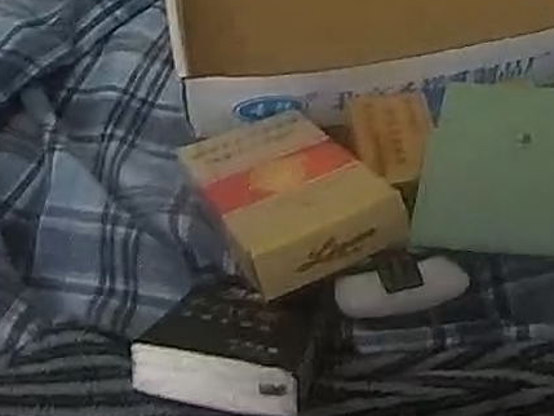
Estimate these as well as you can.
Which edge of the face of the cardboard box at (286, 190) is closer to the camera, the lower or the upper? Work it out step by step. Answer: Normal (right, down, forward): x=-0.20, y=-0.77, z=-0.60
Result: Lower.
